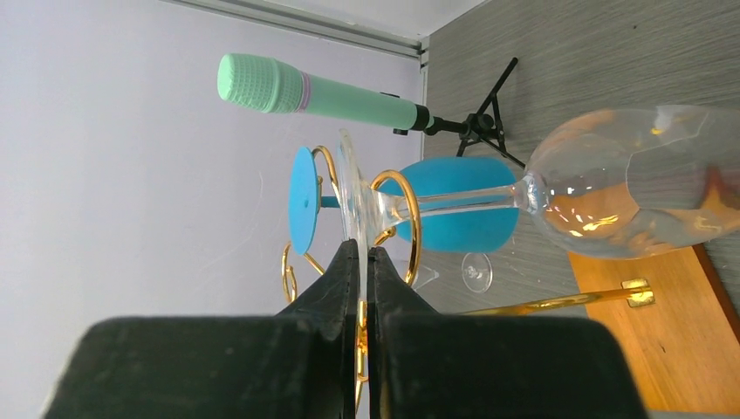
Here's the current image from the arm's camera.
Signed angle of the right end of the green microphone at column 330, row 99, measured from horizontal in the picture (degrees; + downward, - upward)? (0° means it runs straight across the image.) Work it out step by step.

Ends: right column 433, row 122; left column 217, row 74
Result: 13

